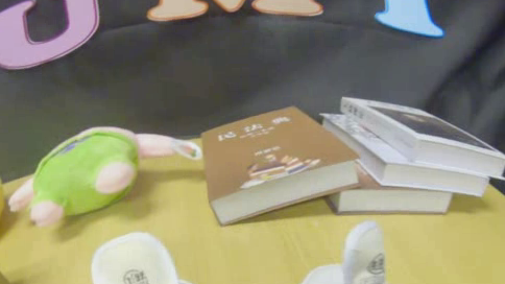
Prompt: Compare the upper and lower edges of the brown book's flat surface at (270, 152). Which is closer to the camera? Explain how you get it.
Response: Normal (right, down, forward): (-0.31, -0.88, -0.35)
Result: Lower

